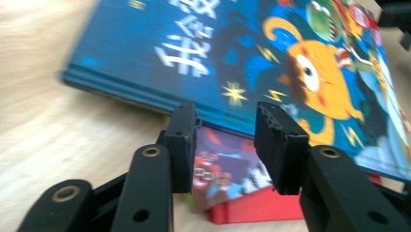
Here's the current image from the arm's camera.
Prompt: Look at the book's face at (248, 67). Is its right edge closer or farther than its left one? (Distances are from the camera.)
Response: farther

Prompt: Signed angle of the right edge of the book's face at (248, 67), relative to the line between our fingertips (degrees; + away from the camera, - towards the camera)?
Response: 20

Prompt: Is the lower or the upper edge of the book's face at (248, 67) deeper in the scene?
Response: upper

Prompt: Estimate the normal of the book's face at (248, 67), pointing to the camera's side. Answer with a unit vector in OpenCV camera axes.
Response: [0.34, -0.32, -0.88]

